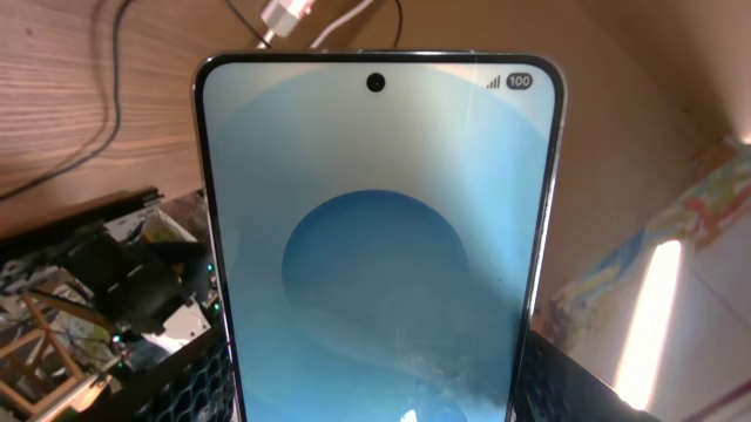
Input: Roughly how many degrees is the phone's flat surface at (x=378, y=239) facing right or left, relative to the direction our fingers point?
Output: 2° left
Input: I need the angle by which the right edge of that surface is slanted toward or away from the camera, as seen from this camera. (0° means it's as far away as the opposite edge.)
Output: 2° toward the camera
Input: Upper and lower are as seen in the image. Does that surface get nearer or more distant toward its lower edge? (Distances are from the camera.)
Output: more distant
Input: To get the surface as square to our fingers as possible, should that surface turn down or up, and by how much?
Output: turn it 9° down
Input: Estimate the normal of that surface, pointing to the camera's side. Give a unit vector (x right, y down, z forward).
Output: x=-0.04, y=0.30, z=-0.95
